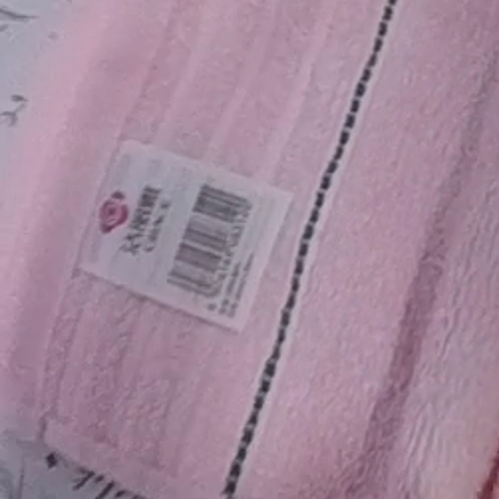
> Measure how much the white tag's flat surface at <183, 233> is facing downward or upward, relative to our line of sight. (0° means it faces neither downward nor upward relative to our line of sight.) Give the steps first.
Normal (right, down, forward): x=-0.38, y=-0.20, z=-0.90
Result: Up by 14 degrees
